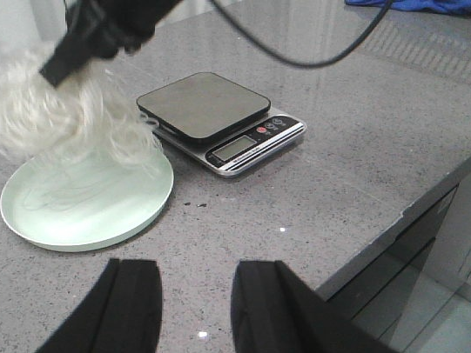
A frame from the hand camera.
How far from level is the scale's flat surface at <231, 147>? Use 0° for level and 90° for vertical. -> 7 degrees
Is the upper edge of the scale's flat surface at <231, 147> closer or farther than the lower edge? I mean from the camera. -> farther
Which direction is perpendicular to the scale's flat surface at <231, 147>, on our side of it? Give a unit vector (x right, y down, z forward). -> x=0.10, y=-0.73, z=-0.67
